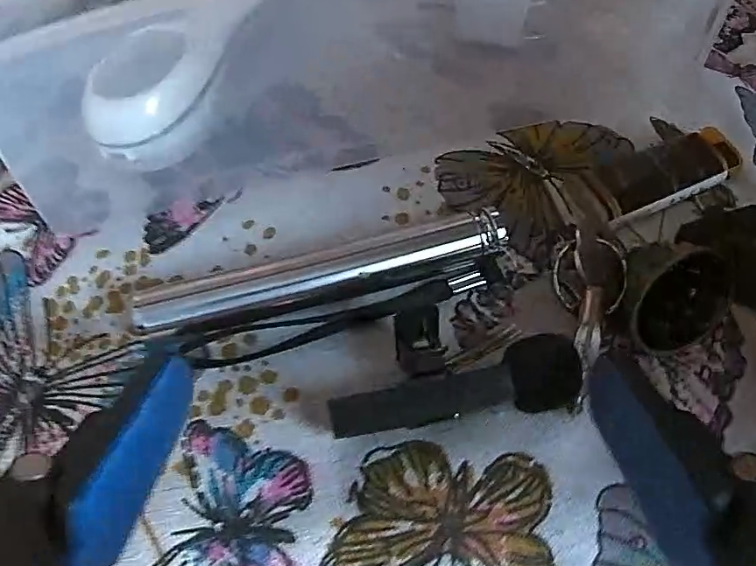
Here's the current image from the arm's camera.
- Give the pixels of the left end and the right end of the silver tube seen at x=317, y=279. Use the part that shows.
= x=128, y=320 and x=507, y=233
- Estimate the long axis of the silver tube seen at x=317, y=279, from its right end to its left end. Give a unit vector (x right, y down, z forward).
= x=-0.96, y=0.24, z=-0.16
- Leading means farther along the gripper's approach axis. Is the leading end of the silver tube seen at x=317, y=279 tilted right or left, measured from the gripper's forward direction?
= Right
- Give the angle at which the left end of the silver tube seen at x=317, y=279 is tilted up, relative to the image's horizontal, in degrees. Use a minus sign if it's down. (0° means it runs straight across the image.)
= -13
